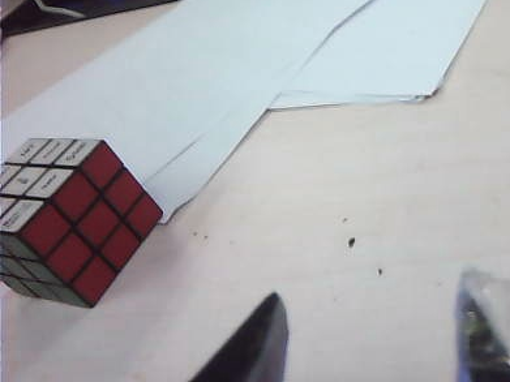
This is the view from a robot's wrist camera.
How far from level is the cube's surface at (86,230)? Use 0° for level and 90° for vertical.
90 degrees

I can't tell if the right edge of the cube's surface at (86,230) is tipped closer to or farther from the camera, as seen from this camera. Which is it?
farther

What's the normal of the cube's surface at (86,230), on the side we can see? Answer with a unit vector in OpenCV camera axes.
x=0.78, y=0.06, z=-0.63

